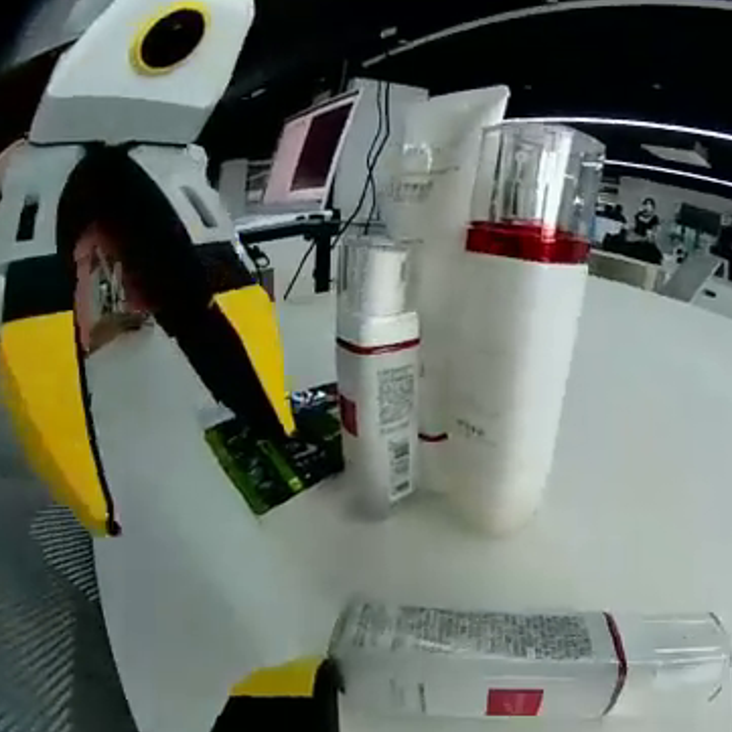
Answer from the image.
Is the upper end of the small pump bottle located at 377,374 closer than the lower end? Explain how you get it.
Ends: upper 377,235; lower 388,513
Axis, lower to upper (right, down, forward): [-0.06, -0.96, -0.29]
Result: yes
